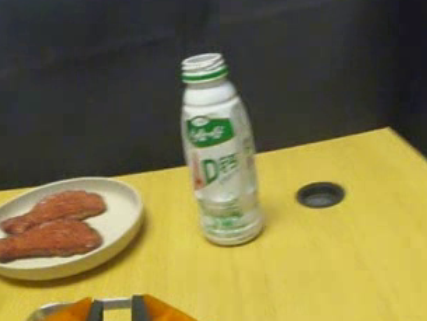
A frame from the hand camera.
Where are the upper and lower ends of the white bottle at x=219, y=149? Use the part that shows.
x=203, y=53 and x=232, y=245

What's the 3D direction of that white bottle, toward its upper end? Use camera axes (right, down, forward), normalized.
(-0.13, -0.93, -0.34)

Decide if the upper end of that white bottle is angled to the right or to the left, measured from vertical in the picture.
left

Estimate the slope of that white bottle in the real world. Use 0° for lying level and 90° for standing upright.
85 degrees

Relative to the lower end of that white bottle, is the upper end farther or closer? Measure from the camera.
closer

